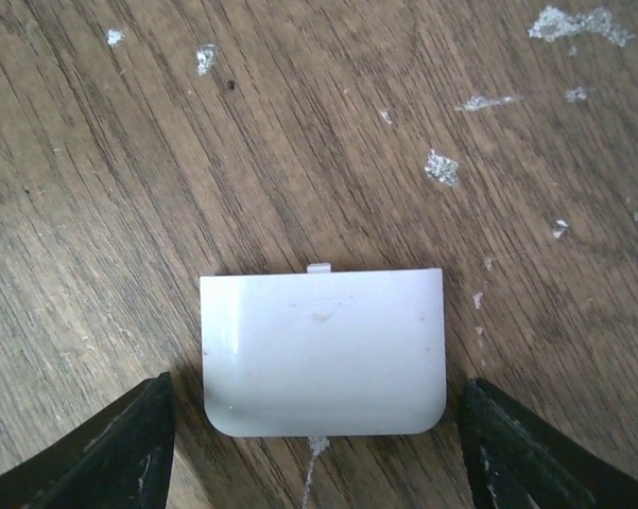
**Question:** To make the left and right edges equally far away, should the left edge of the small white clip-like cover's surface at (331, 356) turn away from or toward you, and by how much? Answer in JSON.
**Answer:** {"turn": "toward", "degrees": 1}

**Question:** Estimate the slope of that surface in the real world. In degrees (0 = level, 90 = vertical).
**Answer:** 4°.

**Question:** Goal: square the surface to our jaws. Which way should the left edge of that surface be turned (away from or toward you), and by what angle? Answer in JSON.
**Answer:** {"turn": "toward", "degrees": 1}

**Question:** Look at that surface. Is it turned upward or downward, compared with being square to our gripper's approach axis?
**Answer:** Up.

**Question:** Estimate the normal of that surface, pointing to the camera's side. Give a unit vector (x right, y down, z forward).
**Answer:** [-0.04, 0.07, -1.00]

